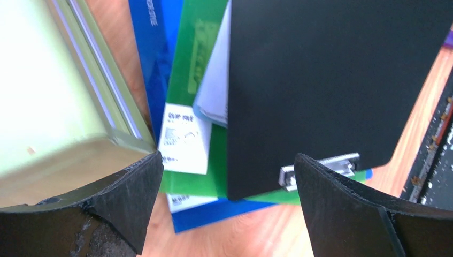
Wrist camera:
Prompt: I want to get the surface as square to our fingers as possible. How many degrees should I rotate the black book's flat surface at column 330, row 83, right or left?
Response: turn it left by 17°

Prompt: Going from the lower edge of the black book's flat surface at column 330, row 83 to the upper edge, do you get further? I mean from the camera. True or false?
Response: false

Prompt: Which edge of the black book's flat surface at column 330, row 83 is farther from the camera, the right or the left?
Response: right

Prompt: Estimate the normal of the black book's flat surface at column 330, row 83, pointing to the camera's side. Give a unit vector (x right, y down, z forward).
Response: x=0.27, y=0.49, z=-0.83

